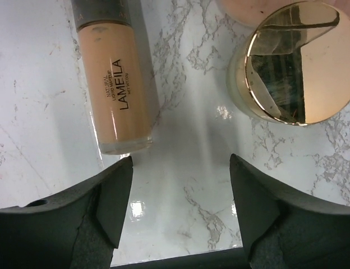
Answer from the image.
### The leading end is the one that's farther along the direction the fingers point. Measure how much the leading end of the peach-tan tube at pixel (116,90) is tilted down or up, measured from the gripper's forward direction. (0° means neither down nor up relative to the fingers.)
Up by 48°.

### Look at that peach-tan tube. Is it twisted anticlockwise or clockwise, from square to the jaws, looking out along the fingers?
Anticlockwise.

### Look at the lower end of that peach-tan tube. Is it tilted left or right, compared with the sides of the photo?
Right.

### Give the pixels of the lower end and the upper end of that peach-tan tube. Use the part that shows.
(126,153) and (104,20)

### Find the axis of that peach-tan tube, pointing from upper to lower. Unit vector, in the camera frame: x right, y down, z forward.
(0.13, 0.98, 0.13)

